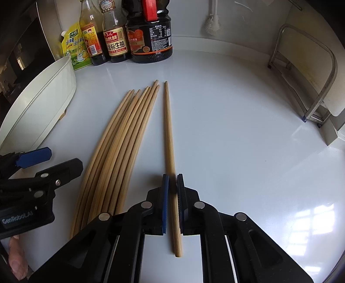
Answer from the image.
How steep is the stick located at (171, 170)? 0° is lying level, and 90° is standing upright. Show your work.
Ends: lower (177, 257); upper (165, 81)
Axis, upper to lower (right, down, forward): x=0.07, y=0.85, z=-0.51
Up: x=-0.03, y=-0.52, z=-0.85
Result: 1°
